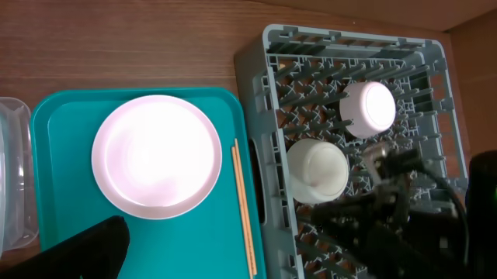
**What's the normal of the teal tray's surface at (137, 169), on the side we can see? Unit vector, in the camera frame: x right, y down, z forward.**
x=0.39, y=-0.07, z=-0.92

